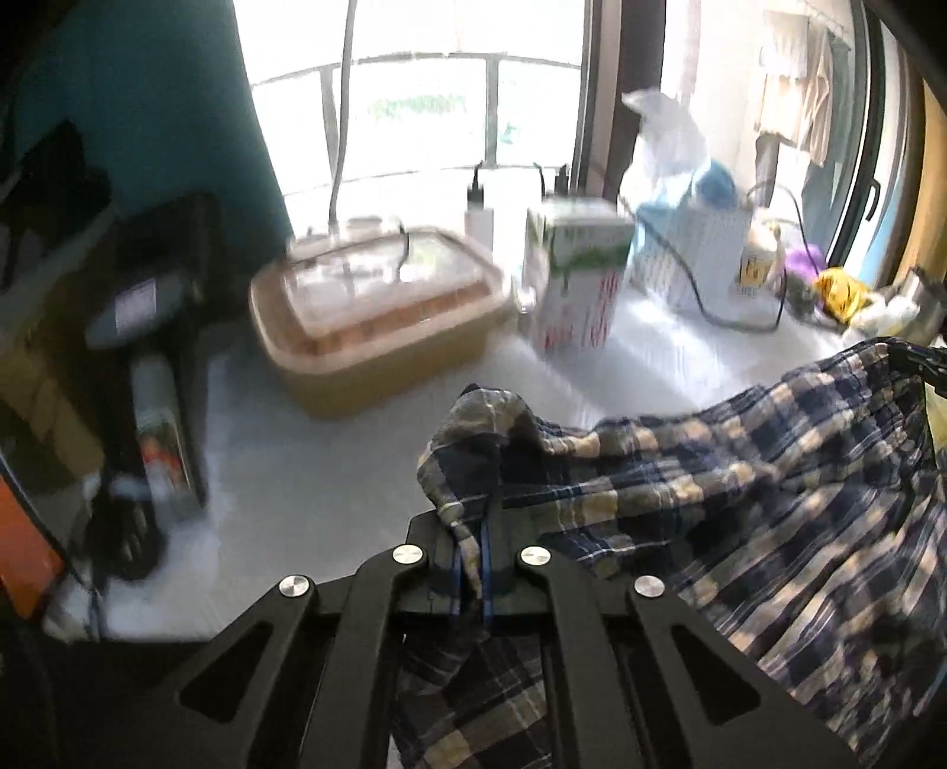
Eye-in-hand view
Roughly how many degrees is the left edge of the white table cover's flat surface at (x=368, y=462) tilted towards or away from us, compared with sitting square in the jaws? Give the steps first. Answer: Normal (right, down, forward): x=0.03, y=-0.69, z=-0.72
Line between the fingertips: x=1.00, y=0.01, z=0.03
Result: 1° towards us.
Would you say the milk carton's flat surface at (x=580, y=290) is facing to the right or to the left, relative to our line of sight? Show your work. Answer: Normal (right, down, forward): x=0.18, y=0.72, z=-0.67
Result: To the right.
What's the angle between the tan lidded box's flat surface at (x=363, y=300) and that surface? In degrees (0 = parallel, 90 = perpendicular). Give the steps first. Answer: Normal (right, down, forward): x=0.18, y=-0.58, z=-0.80
Other normal: x=0.18, y=0.72, z=-0.67
Result: 81°.
